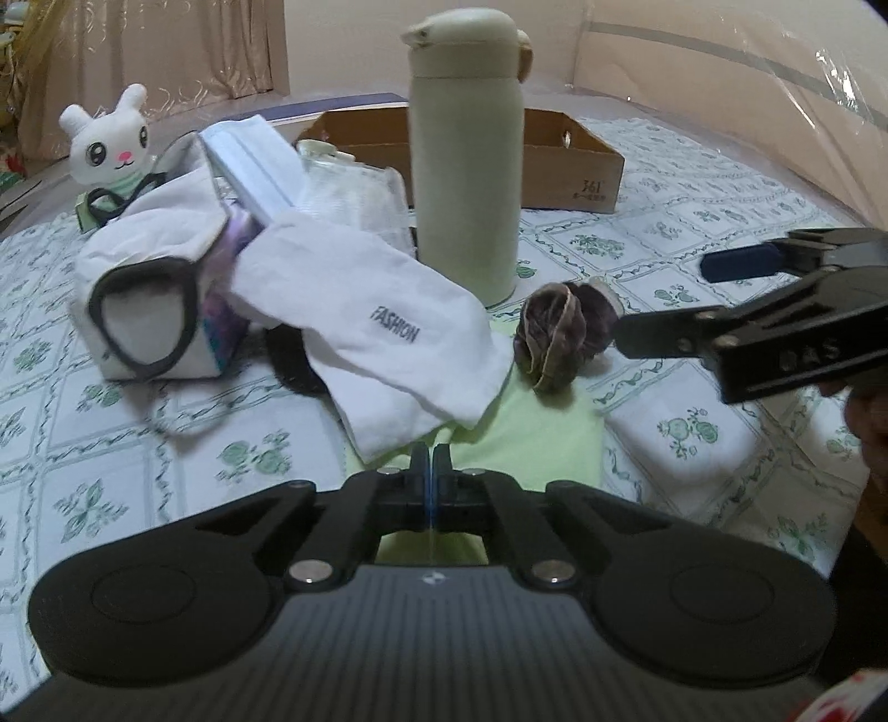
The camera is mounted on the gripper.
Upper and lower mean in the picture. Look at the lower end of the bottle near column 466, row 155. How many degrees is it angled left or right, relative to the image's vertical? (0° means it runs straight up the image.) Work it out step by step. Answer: Ends: lower column 469, row 306; upper column 458, row 8
Result: 2° right.
